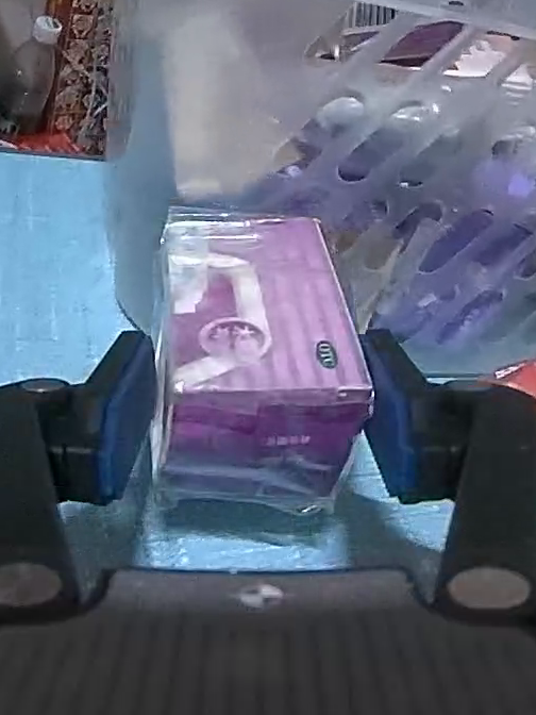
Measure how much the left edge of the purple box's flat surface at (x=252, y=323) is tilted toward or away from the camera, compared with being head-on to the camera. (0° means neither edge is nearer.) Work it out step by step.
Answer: Normal (right, down, forward): (0.06, -0.71, -0.70)
Result: toward by 4°
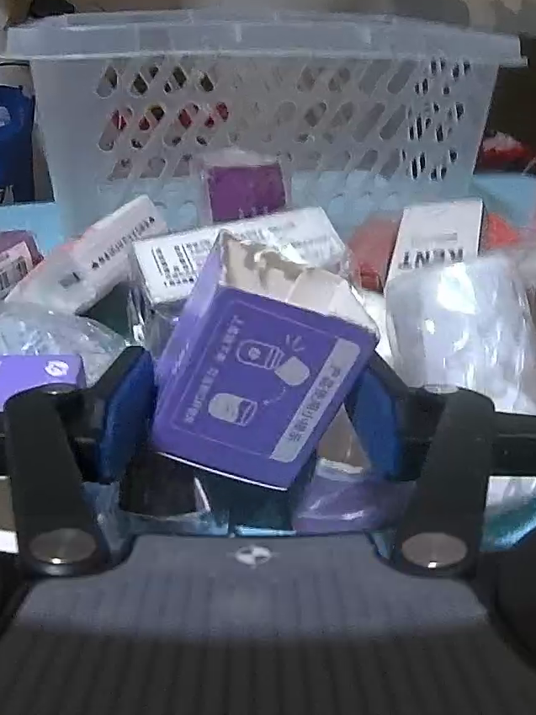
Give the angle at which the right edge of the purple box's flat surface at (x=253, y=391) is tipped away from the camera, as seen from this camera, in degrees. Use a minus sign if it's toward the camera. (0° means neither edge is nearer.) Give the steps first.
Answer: Normal (right, down, forward): (-0.01, 0.36, -0.93)
Result: -2
